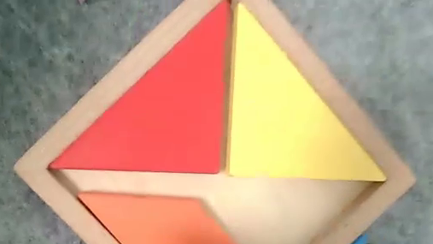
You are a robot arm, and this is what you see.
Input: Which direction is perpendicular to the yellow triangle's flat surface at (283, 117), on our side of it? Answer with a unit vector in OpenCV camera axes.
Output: [0.21, -0.12, -0.97]
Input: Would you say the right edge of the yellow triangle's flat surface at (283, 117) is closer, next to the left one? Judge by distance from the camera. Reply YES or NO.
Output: NO
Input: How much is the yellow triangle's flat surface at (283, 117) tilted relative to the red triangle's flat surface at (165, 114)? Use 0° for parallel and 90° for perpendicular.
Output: 3 degrees
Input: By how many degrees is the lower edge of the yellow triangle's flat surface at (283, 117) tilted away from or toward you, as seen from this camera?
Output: 7 degrees toward me
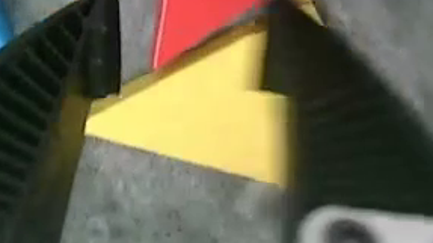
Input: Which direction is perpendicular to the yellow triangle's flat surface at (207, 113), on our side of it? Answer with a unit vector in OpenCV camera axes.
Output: [0.12, 0.54, -0.83]
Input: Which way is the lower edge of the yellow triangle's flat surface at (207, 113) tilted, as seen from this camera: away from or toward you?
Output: away from me
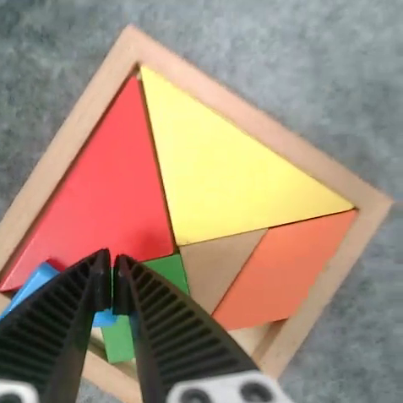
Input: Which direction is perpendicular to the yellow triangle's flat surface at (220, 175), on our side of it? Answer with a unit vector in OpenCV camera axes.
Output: [0.17, 0.01, -0.99]
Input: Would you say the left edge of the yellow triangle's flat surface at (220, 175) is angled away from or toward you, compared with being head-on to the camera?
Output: toward me
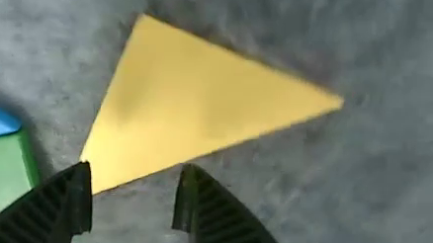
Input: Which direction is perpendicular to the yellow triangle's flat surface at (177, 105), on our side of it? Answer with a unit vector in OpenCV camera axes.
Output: [0.15, 0.33, -0.93]
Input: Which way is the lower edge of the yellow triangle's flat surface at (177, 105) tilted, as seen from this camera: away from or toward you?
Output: away from me
